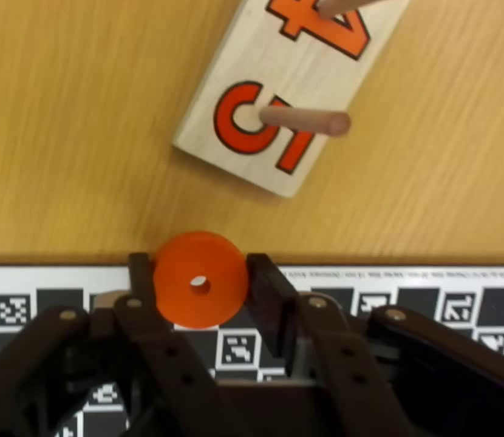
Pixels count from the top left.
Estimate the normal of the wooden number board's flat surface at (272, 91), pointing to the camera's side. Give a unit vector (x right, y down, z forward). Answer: (0.33, 0.31, -0.89)
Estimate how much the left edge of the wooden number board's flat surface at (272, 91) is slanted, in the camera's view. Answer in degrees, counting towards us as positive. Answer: 22
